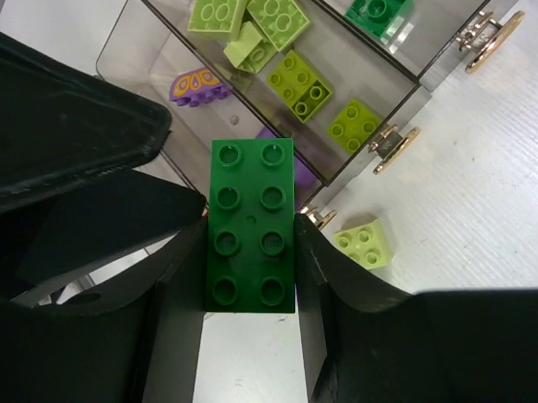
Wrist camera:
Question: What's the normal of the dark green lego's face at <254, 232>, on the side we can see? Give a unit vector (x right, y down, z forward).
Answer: (-0.01, -0.16, -0.99)

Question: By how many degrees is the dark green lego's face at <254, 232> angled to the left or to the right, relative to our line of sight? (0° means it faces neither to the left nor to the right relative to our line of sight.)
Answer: Left by 3°.

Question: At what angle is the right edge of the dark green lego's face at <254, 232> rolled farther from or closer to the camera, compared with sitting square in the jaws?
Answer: Closer by 1°.

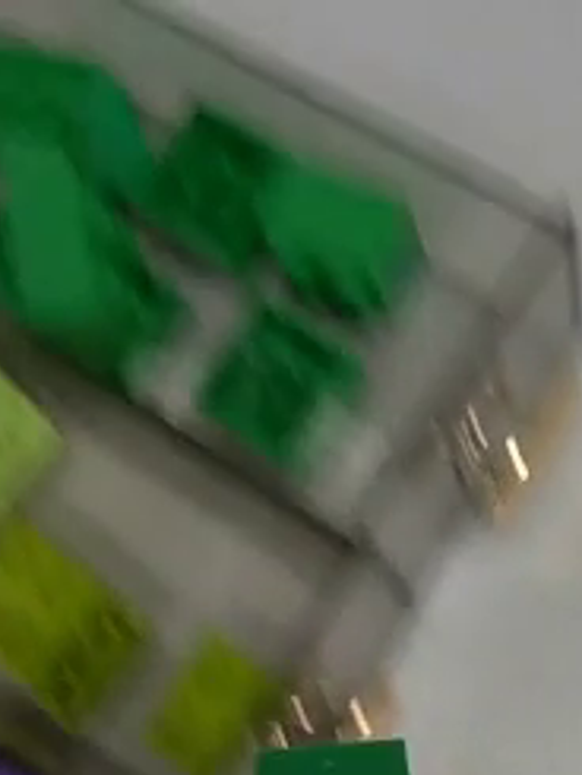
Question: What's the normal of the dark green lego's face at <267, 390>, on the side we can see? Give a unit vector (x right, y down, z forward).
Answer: (-0.10, -0.26, -0.96)

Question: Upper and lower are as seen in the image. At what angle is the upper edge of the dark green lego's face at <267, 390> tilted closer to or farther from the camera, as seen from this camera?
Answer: Farther by 15°.

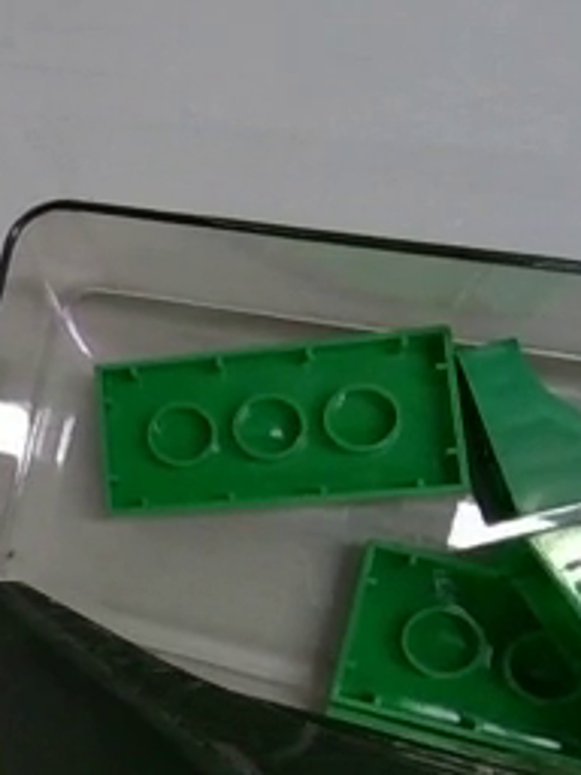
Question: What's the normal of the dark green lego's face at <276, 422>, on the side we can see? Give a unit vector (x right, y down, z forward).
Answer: (0.03, -0.18, -0.98)

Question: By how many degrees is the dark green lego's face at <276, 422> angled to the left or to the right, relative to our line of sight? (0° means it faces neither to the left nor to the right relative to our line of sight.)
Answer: Right by 2°.

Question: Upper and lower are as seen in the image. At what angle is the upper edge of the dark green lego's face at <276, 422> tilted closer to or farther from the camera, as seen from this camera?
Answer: Farther by 9°.

